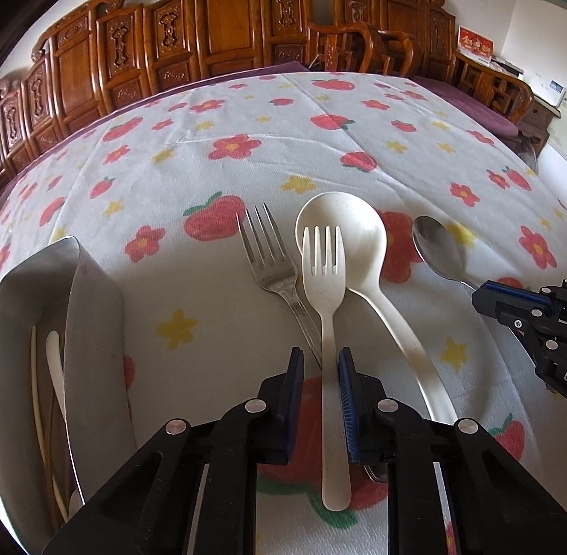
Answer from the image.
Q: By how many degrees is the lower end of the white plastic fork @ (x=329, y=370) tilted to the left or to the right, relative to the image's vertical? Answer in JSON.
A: {"direction": "right", "degrees": 4}
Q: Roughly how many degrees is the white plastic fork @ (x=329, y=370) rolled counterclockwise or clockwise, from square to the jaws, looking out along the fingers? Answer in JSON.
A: {"direction": "CCW", "degrees": 4}
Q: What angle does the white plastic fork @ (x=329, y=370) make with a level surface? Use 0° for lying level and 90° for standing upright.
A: 1°
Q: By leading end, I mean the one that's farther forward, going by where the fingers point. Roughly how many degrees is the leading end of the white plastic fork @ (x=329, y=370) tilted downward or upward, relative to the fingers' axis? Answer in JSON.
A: {"direction": "up", "degrees": 47}
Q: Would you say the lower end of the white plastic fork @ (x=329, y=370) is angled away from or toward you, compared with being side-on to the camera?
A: Toward
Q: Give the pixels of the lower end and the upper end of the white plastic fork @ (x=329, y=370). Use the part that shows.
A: (x=338, y=510) and (x=320, y=226)
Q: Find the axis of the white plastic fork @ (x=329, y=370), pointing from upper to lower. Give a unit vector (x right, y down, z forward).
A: [-0.02, 0.86, -0.52]
